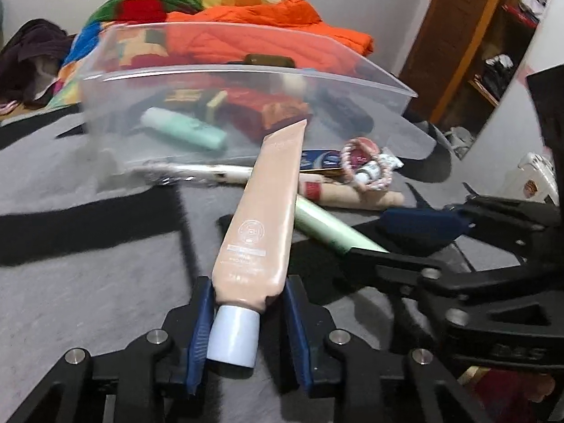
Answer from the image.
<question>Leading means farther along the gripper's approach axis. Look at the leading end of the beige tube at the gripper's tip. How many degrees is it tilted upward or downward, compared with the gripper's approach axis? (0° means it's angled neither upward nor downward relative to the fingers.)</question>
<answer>33° up</answer>
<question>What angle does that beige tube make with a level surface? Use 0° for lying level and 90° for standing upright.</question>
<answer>2°</answer>
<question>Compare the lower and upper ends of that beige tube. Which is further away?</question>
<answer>Upper</answer>
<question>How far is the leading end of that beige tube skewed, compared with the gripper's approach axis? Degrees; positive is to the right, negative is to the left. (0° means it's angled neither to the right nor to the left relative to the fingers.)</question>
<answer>16</answer>
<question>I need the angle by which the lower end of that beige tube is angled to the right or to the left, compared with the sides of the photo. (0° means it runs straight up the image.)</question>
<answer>15° left</answer>
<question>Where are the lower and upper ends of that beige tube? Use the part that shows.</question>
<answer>column 224, row 365 and column 291, row 115</answer>
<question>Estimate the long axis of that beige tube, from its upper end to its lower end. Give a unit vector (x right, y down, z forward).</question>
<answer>[-0.15, 0.72, -0.68]</answer>
